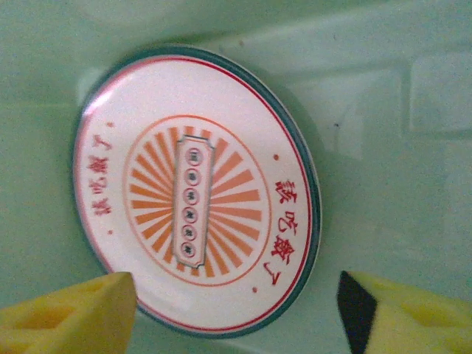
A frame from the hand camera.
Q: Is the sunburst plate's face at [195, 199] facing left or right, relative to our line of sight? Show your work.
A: Normal (right, down, forward): [-0.41, 0.21, -0.89]
Result: Left
